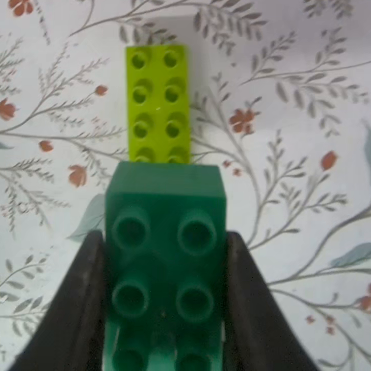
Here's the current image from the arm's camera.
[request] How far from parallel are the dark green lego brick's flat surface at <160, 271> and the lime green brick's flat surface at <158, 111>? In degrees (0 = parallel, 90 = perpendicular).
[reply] 6 degrees
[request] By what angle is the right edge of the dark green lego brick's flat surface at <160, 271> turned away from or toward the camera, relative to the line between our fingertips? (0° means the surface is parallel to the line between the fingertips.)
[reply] 1 degree toward the camera
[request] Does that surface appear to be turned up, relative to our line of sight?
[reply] no
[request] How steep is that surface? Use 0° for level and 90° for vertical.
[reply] 7 degrees
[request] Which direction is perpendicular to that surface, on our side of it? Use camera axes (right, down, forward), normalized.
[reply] (0.04, 0.34, -0.94)
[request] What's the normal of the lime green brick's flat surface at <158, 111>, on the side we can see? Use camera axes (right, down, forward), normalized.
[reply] (-0.03, 0.25, -0.97)
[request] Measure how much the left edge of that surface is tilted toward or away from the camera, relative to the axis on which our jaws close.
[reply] 5 degrees away from the camera
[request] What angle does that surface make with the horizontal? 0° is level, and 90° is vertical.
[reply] 3 degrees
